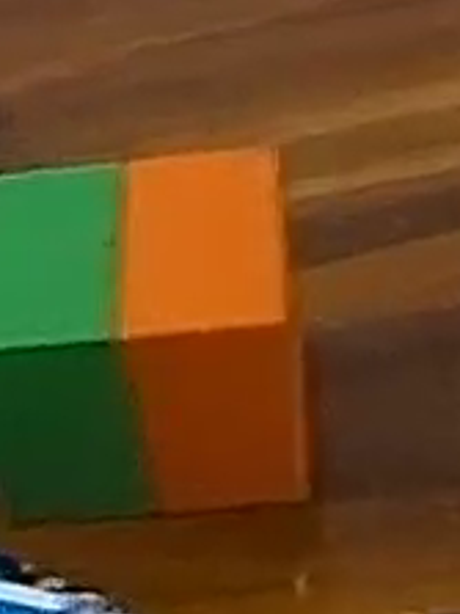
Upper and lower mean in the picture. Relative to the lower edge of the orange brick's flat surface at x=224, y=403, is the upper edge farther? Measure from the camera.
No.
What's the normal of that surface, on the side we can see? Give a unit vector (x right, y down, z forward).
[0.02, 0.68, -0.74]
